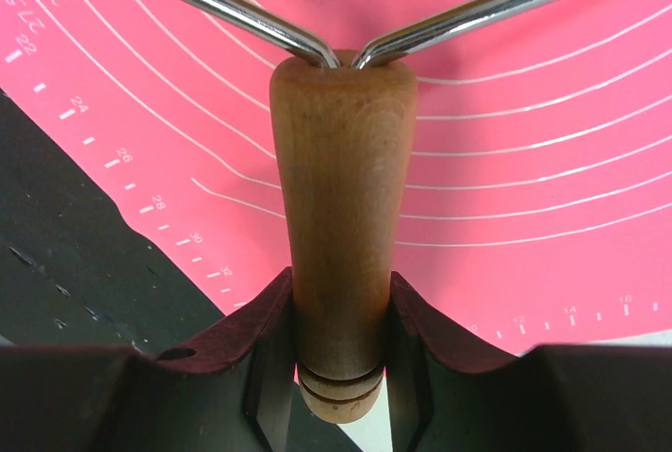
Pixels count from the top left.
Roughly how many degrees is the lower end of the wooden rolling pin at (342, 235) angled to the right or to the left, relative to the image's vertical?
0°
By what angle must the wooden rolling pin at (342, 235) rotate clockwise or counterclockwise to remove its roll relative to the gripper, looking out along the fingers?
0°
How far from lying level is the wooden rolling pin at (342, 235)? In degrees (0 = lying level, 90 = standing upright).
7°
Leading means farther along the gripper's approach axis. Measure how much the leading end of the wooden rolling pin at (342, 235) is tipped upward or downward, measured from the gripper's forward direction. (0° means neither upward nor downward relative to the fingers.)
upward by 73°
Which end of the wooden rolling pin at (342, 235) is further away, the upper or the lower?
the lower end
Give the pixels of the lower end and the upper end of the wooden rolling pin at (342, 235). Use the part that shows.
(342, 423) and (342, 51)
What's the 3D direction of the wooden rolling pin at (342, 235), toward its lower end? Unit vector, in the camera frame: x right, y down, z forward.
x=0.01, y=0.84, z=0.54
